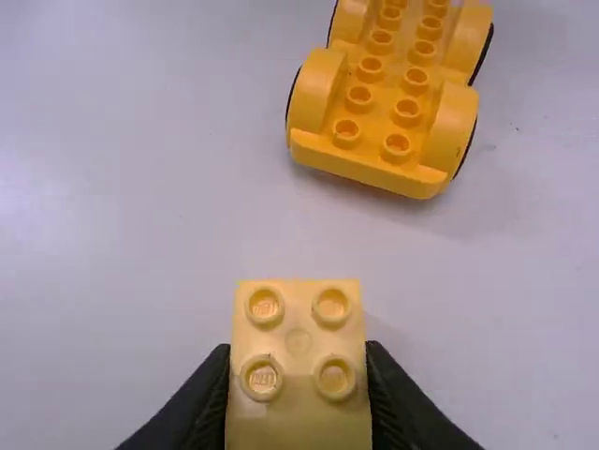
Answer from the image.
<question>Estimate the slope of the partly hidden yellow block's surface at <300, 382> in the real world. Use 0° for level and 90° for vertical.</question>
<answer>5°.</answer>
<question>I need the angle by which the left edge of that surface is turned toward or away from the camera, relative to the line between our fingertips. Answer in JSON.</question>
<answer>{"direction": "toward", "degrees": 3}</answer>
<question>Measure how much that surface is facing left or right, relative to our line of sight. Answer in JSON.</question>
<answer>{"direction": "right", "degrees": 2}</answer>
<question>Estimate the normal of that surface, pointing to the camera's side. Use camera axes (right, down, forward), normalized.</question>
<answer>(0.03, -0.41, -0.91)</answer>
